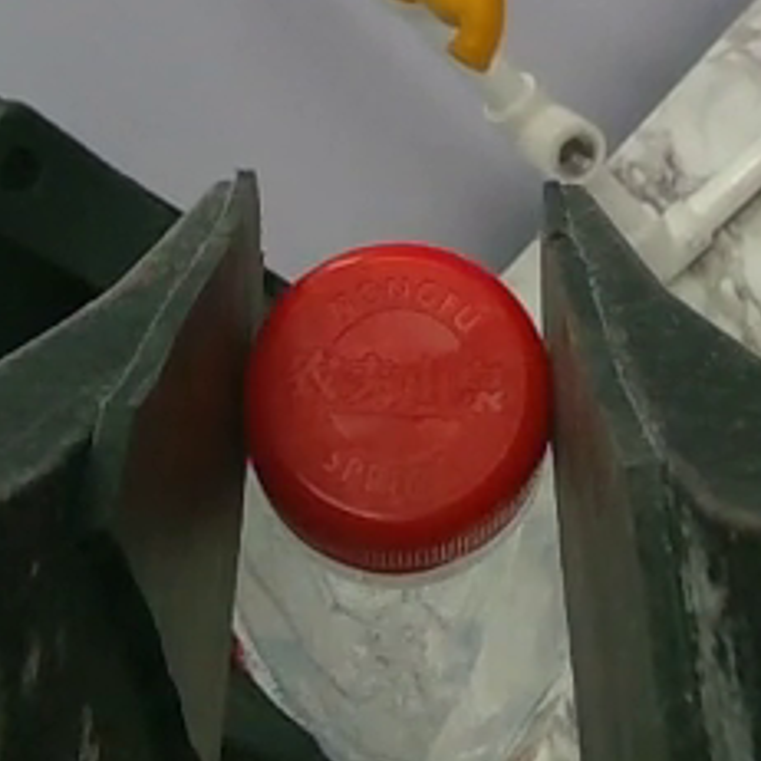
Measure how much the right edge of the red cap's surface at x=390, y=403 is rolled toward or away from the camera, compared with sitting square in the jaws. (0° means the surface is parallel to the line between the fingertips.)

1 degree away

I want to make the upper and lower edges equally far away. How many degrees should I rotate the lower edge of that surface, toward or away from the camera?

turn it 20 degrees away from the camera

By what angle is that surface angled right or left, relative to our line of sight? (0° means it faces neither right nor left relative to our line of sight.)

3 degrees left

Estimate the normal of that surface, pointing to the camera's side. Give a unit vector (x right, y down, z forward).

x=-0.05, y=-0.36, z=-0.93

